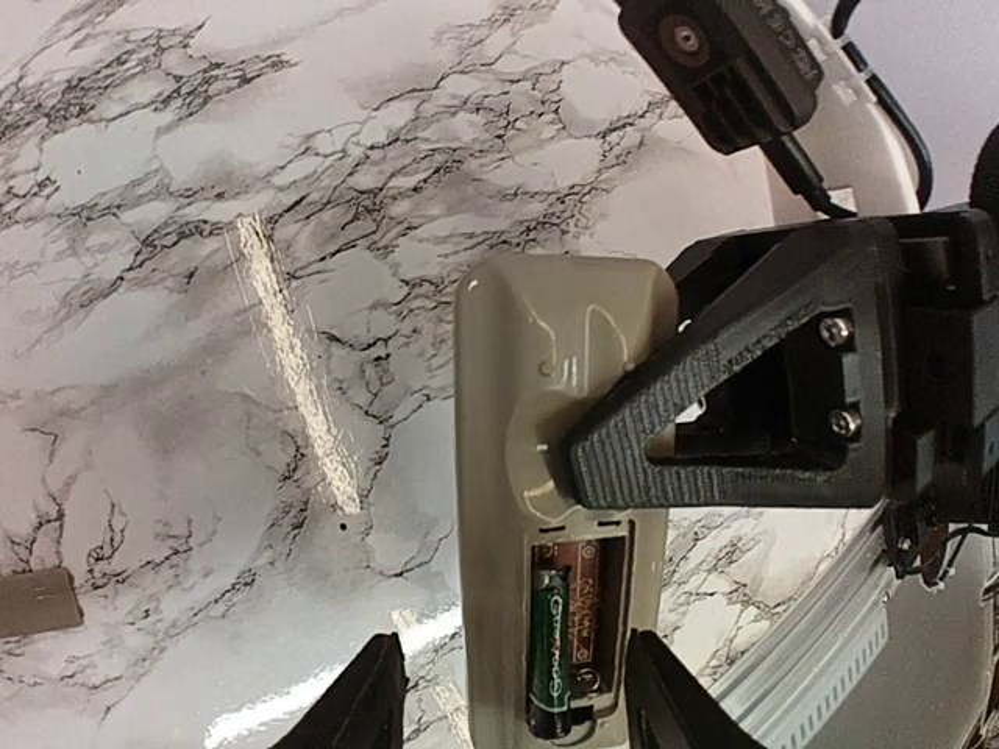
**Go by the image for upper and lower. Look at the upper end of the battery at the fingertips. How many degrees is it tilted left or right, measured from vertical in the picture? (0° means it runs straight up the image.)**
Right by 1 degree.

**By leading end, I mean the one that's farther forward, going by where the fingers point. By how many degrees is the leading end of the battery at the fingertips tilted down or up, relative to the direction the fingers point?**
Up by 68 degrees.

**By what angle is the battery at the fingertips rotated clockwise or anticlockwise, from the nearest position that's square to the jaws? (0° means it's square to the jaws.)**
Clockwise by 1 degree.

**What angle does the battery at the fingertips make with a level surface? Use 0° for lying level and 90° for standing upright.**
9 degrees.

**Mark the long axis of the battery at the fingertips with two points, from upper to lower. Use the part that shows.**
(550, 568) and (547, 738)

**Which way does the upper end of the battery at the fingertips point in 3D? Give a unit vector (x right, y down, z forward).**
(-0.01, -1.00, -0.01)

